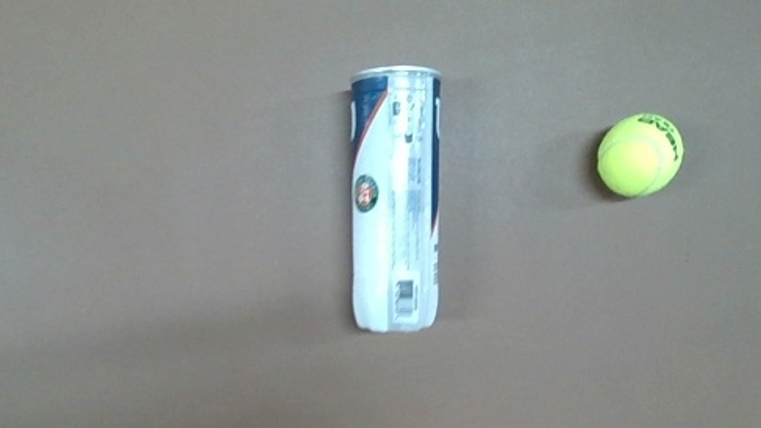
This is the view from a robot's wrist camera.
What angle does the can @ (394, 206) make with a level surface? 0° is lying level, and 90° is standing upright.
1 deg
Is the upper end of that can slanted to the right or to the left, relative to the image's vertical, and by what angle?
0 deg
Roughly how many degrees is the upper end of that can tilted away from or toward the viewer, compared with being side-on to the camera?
0 deg
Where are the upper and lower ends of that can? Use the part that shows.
(395, 66) and (393, 331)
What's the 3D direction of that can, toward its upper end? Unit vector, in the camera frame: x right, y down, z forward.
x=0.00, y=-1.00, z=-0.02
